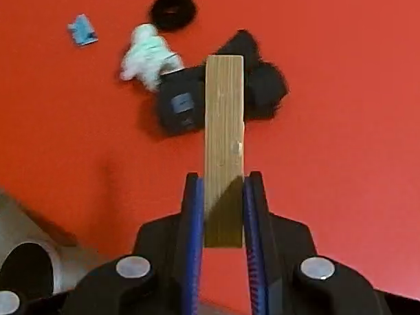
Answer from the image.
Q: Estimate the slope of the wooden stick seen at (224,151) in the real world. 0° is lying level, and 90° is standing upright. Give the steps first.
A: Ends: lower (224,247); upper (224,55)
Axis, upper to lower (right, down, forward): (0.00, 1.00, -0.08)
Up: (-0.08, -0.41, -0.91)
Result: 20°
